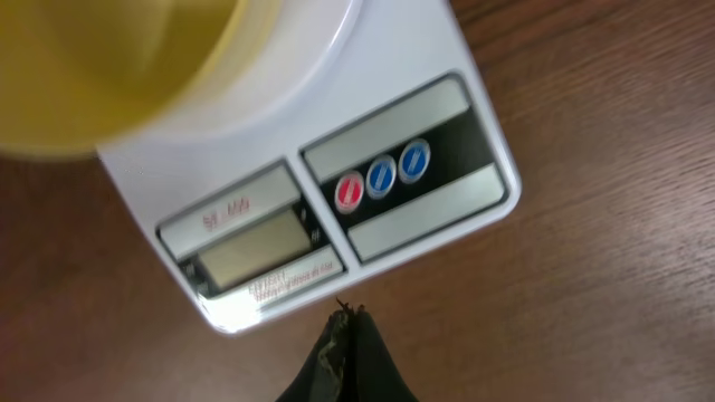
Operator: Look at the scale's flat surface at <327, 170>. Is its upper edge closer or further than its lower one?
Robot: closer
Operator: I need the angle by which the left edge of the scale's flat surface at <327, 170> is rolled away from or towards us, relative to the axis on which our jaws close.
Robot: 3 degrees away
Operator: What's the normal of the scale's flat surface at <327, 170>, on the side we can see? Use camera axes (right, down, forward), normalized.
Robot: (-0.05, 0.28, -0.96)
